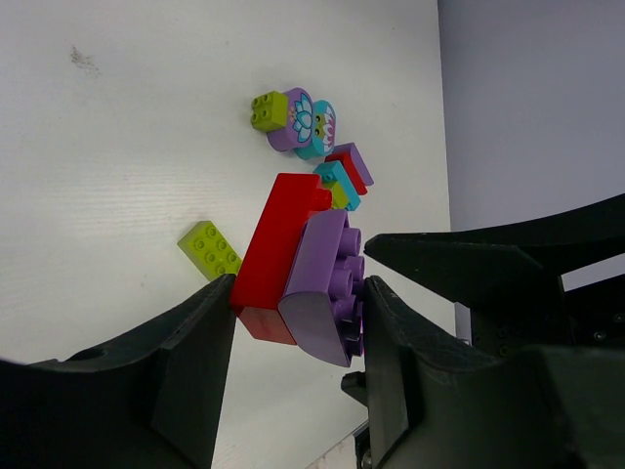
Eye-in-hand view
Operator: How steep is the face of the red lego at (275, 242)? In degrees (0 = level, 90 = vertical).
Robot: 67°
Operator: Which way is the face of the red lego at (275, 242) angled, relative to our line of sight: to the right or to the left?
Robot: Left
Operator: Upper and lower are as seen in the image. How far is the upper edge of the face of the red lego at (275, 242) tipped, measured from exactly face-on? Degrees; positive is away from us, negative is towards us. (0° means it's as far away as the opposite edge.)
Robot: 39
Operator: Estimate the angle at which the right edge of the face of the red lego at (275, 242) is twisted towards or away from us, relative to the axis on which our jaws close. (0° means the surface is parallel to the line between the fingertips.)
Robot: 11° towards
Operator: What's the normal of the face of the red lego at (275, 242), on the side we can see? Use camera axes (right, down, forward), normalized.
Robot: (-0.18, -0.62, -0.76)
